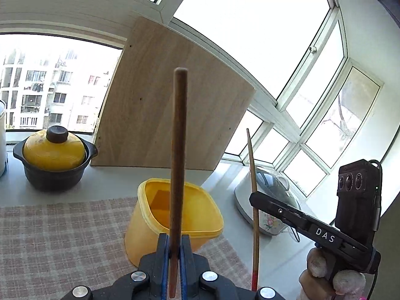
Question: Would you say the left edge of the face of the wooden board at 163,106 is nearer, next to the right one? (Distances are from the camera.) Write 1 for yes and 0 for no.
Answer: 1

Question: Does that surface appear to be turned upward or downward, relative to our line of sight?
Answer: Down.

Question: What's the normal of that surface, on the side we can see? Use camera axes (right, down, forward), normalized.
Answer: x=0.62, y=0.49, z=-0.61

